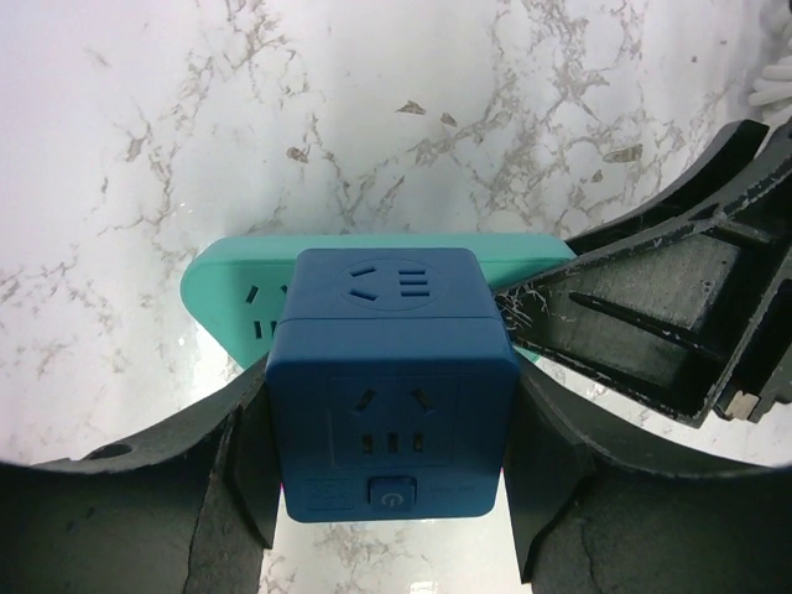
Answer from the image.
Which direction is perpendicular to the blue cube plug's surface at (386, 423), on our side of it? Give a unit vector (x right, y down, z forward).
[0.05, 0.45, -0.89]
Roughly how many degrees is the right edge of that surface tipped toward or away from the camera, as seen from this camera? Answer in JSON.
{"direction": "away", "degrees": 3}
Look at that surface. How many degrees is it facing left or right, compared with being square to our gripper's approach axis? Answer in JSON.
{"direction": "right", "degrees": 4}
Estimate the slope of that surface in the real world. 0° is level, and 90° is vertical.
23°
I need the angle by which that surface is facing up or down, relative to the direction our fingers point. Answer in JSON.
{"direction": "up", "degrees": 23}
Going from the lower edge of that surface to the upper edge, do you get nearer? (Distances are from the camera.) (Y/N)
Y
